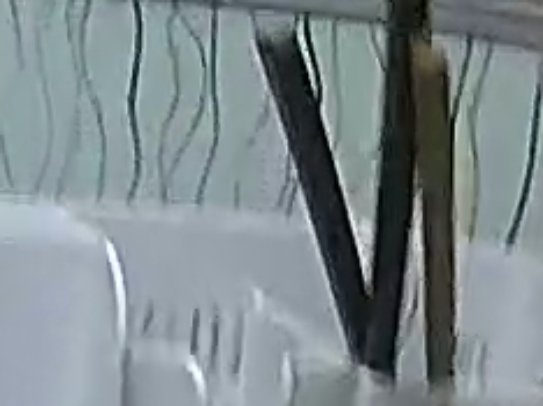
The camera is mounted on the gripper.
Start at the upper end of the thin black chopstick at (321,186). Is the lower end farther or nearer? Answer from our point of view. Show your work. Ends: lower (362,349); upper (273,24)
Axis, upper to lower (right, down, forward): [0.21, 0.78, 0.59]
Result: Farther.
